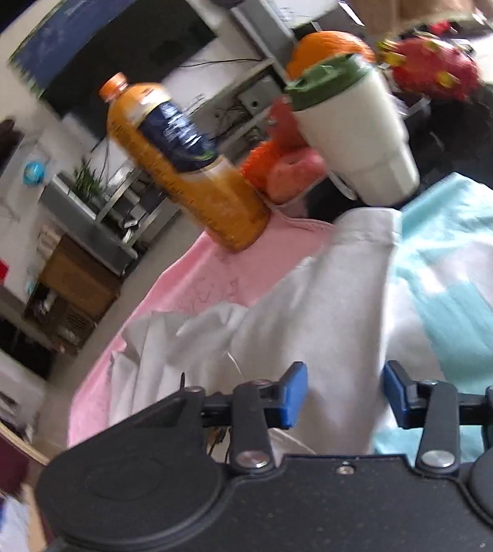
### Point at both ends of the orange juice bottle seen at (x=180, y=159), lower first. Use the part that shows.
(x=258, y=237) and (x=106, y=82)

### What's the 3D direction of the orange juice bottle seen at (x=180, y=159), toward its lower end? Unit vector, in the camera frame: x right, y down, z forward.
x=0.69, y=0.57, z=0.45

